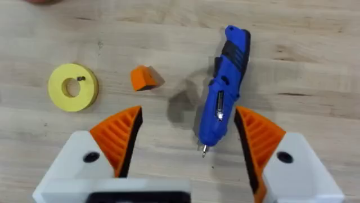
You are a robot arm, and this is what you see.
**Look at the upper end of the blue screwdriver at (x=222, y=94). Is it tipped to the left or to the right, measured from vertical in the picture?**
to the right

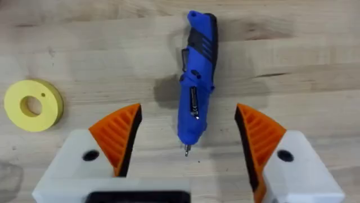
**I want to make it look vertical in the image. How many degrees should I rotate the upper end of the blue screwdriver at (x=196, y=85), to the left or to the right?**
turn it to the left by 7 deg

